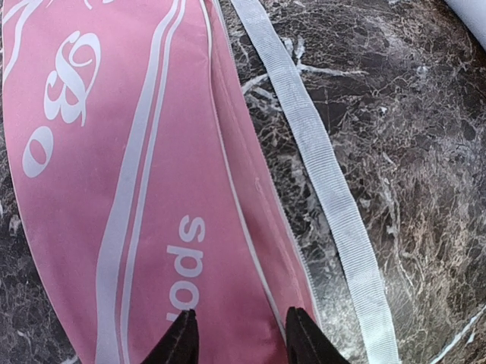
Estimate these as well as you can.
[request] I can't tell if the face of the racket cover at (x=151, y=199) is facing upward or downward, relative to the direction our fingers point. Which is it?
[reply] upward
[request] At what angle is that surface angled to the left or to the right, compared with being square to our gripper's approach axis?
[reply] 0 degrees
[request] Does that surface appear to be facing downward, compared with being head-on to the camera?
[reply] nope
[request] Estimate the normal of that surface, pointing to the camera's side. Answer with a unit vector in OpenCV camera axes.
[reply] x=0.01, y=-0.21, z=-0.98
